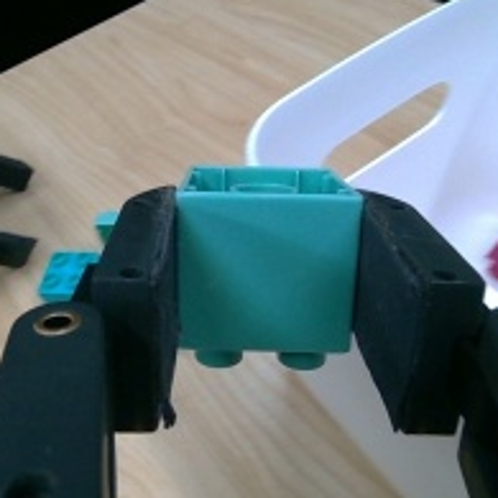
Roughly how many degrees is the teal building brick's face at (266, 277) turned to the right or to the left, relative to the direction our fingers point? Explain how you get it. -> Normal (right, down, forward): [0.01, 0.33, -0.94]
Fingers: [-0.06, -0.36, 0.93]
Result: left by 3 deg
